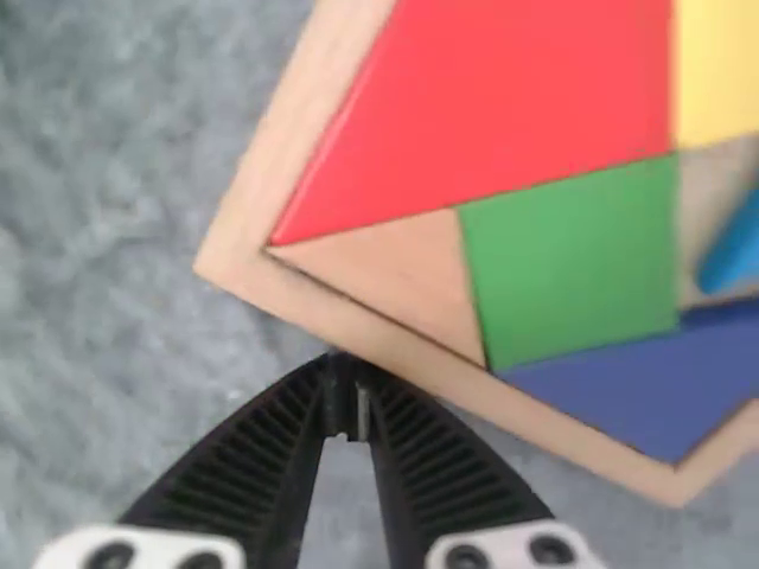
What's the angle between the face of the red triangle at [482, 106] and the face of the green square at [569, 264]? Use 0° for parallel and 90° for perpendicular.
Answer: 2°
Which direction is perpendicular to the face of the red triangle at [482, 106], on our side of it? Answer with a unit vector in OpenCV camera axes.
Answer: [-0.01, 0.38, -0.93]
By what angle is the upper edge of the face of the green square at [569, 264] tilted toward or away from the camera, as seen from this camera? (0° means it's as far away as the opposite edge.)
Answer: Toward by 21°
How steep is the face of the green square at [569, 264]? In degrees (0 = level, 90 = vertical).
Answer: 2°
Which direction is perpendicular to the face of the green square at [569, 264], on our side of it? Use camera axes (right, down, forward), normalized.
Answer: [-0.04, 0.37, -0.93]
